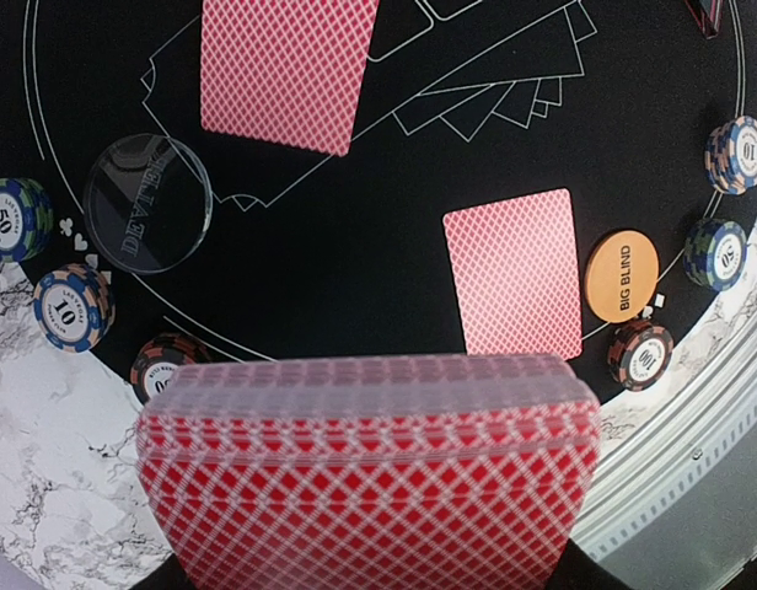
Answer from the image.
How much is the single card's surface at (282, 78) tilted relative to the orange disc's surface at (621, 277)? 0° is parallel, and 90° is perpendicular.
8°.

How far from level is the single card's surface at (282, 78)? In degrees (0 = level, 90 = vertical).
8°.

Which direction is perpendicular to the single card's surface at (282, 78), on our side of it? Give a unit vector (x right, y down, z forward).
x=0.02, y=0.41, z=-0.91

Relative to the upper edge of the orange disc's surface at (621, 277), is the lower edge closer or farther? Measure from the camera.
Farther.

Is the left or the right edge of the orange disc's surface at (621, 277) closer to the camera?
Left.

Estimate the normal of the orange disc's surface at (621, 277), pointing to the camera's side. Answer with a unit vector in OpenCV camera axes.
x=0.07, y=0.29, z=-0.95

